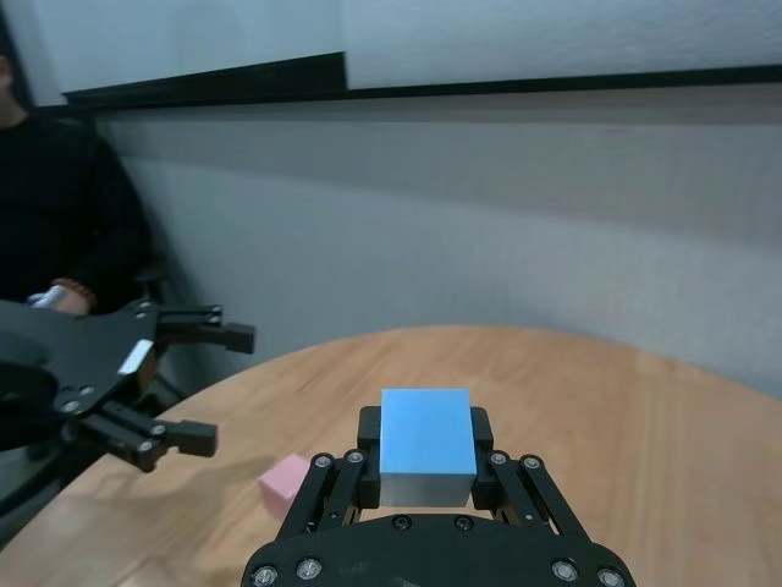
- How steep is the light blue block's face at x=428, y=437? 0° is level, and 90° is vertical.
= 24 deg.
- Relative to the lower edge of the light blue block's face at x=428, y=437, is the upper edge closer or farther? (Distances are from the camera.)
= Farther.
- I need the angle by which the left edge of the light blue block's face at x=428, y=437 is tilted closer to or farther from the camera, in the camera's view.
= Closer to the camera by 4 deg.
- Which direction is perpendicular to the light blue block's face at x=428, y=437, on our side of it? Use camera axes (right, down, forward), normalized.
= [0.01, -0.68, -0.73]
